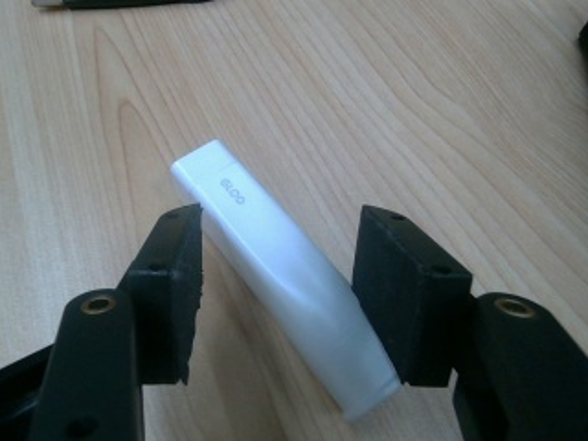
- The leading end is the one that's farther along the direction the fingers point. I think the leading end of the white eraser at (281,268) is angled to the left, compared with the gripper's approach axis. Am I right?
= yes
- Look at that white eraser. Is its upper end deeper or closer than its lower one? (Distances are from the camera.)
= deeper
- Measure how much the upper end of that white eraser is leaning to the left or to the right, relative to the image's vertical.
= left by 36 degrees
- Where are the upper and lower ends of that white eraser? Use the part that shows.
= (193,148) and (380,402)
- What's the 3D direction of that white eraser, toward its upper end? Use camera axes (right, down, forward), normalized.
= x=-0.59, y=-0.75, z=0.30
